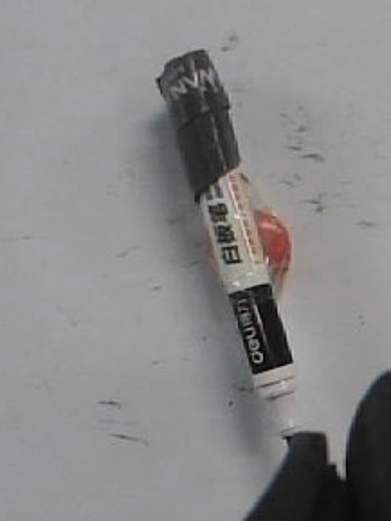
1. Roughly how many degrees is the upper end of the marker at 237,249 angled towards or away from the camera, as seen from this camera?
away from the camera by 6 deg
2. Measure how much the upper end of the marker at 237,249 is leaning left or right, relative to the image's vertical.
left by 16 deg
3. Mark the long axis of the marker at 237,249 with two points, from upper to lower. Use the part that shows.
181,54 and 290,436
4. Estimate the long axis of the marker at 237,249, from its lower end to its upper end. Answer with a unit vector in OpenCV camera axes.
(-0.27, -0.96, 0.10)
